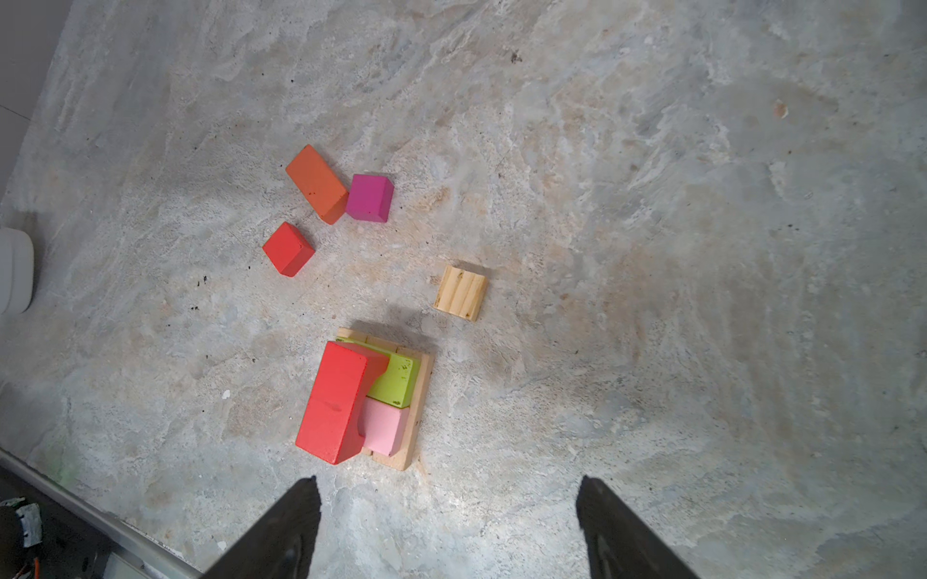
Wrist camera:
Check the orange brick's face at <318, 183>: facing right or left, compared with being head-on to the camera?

left

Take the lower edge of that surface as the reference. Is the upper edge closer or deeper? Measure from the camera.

deeper

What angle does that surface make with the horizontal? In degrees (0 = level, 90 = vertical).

0 degrees

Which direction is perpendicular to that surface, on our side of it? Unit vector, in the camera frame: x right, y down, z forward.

x=-0.21, y=-0.20, z=-0.96

